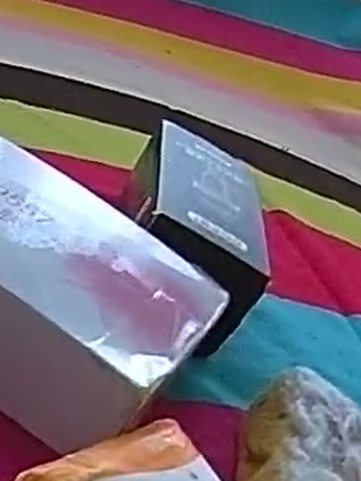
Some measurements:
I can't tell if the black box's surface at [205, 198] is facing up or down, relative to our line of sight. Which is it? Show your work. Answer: Normal (right, down, forward): [0.50, -0.75, -0.43]
Result: Up
